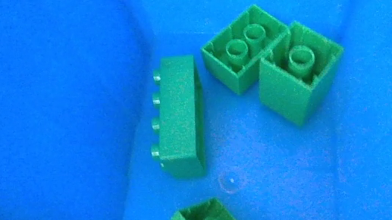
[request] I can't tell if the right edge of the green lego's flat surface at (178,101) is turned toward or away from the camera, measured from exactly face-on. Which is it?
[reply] toward the camera
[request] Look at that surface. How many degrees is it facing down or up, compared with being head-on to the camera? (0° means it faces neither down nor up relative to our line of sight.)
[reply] 36 degrees up
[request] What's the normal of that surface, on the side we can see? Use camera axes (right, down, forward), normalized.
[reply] (-0.16, -0.56, -0.82)
